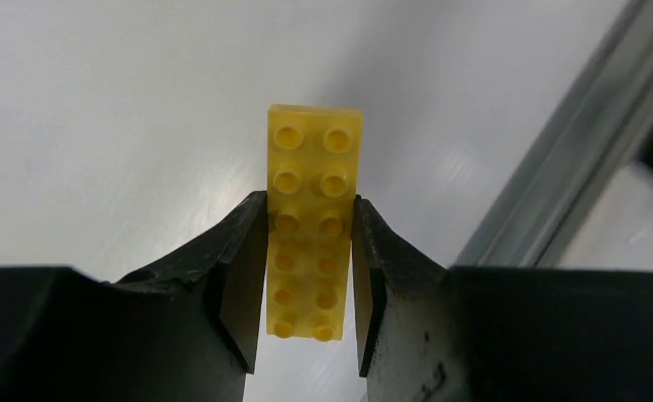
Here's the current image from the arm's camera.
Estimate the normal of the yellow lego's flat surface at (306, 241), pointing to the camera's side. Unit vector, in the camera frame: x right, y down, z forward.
(0.02, 0.35, -0.94)
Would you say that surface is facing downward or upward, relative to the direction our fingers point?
Up.
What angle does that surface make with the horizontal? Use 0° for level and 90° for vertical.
15°.
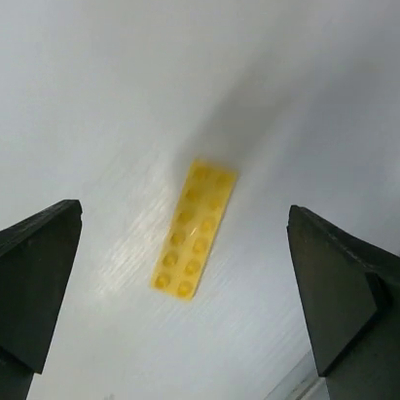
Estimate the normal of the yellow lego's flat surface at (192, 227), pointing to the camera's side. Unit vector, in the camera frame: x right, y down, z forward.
(-0.15, 0.14, -0.98)
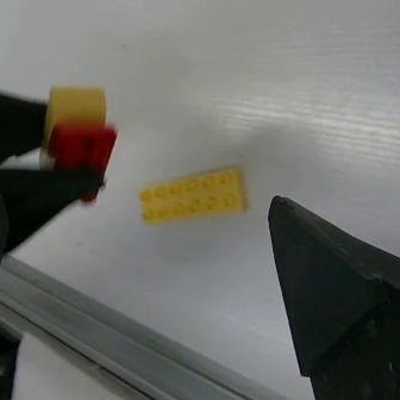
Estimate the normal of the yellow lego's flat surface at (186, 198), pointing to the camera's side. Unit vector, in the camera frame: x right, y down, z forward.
(-0.57, 0.03, -0.82)
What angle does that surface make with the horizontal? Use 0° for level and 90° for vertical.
1°.
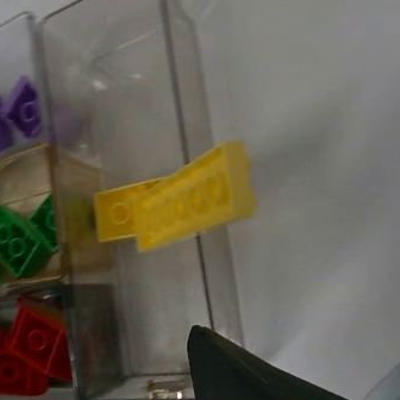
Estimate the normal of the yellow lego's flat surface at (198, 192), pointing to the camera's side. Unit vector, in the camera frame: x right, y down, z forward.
(-0.87, -0.02, -0.50)
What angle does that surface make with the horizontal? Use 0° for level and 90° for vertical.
44°.
